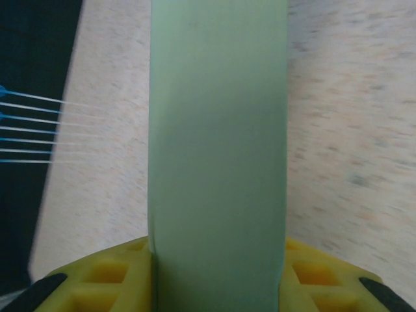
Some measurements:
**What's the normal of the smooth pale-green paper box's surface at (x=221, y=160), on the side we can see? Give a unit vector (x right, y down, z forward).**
[-0.11, 0.00, -0.99]

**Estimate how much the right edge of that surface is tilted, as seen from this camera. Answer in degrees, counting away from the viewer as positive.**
-4

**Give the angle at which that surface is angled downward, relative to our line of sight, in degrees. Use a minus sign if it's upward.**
1

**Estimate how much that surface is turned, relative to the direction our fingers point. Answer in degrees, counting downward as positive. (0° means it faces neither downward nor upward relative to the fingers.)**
-27

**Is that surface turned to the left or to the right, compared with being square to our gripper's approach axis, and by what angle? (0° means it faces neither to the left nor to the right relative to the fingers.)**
6 degrees left

